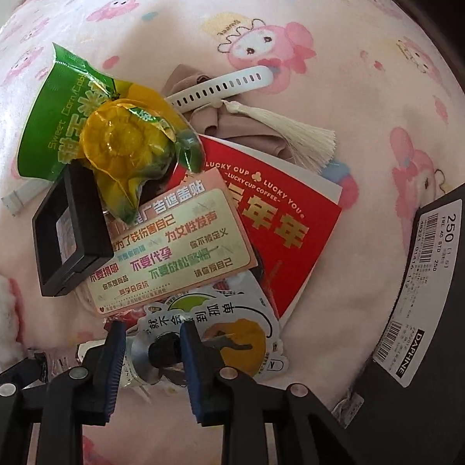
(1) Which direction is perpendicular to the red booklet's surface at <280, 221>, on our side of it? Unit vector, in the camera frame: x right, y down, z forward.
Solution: x=-0.03, y=-0.10, z=-0.99
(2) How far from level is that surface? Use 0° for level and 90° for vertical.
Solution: 3°
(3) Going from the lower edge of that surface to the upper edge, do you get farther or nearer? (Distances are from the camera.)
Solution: farther
